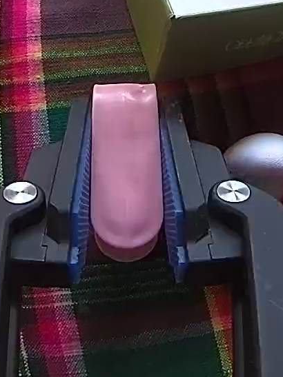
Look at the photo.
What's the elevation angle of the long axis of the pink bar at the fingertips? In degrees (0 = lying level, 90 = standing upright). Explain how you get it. Ends: upper (x=127, y=84); lower (x=124, y=260)
Axis, lower to upper (right, down, forward): x=0.00, y=-0.98, z=0.19
Up: x=0.11, y=-0.22, z=-0.97
Result: 2 degrees.
